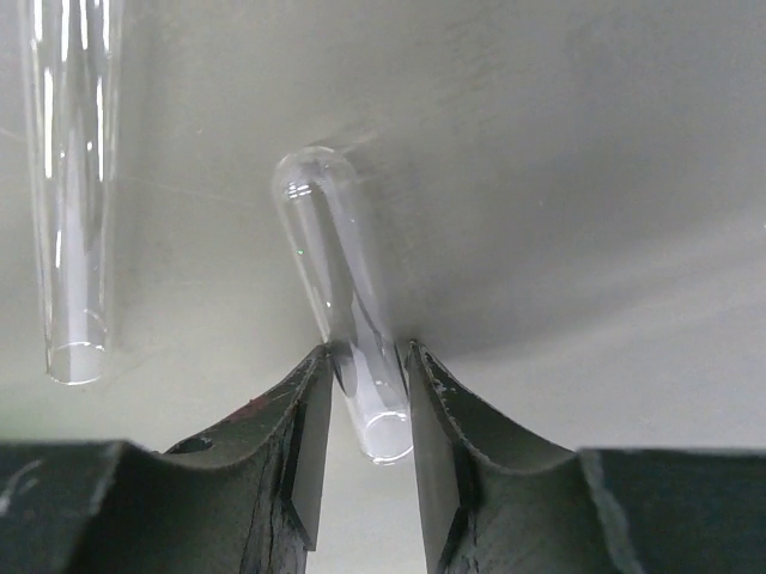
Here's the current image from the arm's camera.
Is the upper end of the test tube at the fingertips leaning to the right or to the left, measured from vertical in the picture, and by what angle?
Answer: 16 degrees left.
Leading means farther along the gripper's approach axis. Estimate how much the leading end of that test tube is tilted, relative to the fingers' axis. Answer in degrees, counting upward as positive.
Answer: 73
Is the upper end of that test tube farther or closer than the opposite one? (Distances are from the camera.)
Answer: Closer.
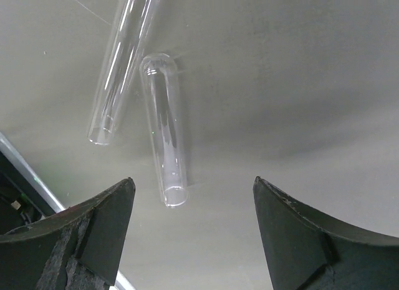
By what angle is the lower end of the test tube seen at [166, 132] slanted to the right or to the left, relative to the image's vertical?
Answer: 6 degrees right.
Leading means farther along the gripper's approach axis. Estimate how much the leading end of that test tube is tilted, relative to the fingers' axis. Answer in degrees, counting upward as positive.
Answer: 74
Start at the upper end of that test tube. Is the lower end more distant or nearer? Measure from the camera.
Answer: More distant.
